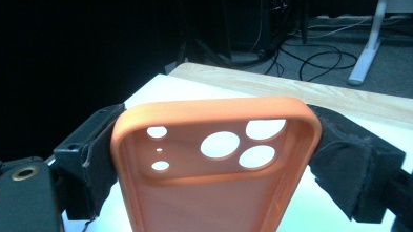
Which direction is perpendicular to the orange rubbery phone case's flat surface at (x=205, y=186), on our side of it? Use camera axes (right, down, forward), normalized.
(0.13, 0.51, -0.85)

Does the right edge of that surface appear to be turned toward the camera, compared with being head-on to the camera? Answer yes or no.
no

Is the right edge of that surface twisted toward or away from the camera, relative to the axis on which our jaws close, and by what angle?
away by 4 deg

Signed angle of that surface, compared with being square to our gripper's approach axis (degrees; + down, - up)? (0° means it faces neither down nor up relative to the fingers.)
10

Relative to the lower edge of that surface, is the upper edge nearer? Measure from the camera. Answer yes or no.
yes

